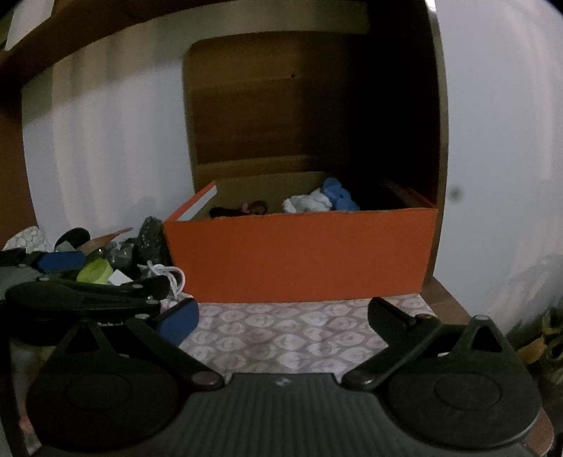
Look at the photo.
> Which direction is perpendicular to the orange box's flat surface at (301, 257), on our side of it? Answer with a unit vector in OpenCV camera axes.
x=-0.05, y=0.38, z=-0.92
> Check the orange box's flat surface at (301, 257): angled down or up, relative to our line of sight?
down
